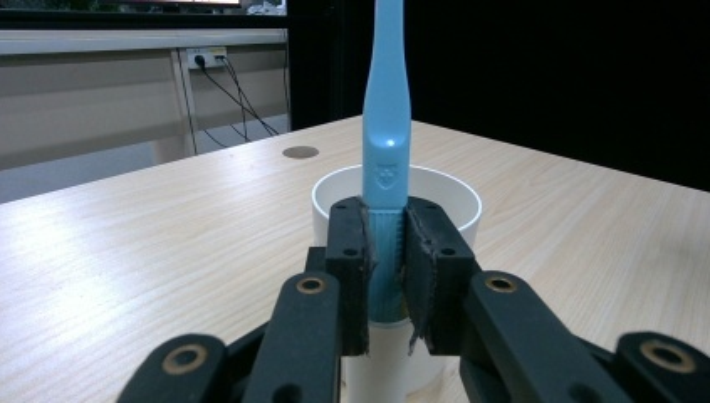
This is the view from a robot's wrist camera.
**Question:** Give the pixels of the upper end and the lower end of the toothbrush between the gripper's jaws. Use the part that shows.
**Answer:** (387, 0) and (386, 321)

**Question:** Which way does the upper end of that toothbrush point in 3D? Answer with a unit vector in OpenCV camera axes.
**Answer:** x=-0.01, y=-0.99, z=-0.16

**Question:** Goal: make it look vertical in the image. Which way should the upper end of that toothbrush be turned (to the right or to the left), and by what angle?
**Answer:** 0°

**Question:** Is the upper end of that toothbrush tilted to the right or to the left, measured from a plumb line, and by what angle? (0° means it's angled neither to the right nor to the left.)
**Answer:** to the left by 4°

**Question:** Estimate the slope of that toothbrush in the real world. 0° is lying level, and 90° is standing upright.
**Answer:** 72°

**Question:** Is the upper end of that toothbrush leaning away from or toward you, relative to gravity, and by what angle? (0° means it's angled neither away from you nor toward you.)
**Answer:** away from me by 18°

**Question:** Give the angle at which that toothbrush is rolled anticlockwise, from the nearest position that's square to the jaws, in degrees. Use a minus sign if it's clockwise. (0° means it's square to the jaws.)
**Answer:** 1

